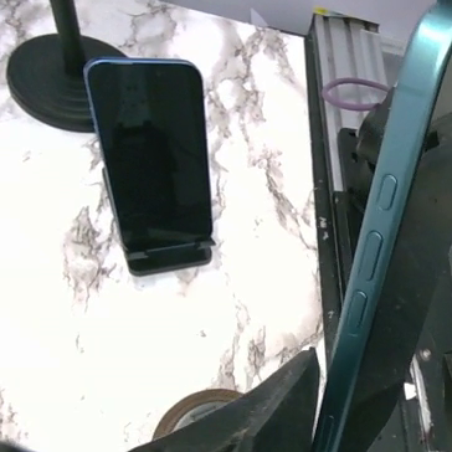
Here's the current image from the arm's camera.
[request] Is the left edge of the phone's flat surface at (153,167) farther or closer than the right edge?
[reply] closer
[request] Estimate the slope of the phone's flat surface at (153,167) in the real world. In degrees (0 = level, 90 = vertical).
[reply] 67 degrees
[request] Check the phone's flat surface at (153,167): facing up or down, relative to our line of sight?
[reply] down
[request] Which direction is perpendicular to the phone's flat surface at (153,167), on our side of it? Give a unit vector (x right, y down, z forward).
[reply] (0.32, 0.53, -0.79)
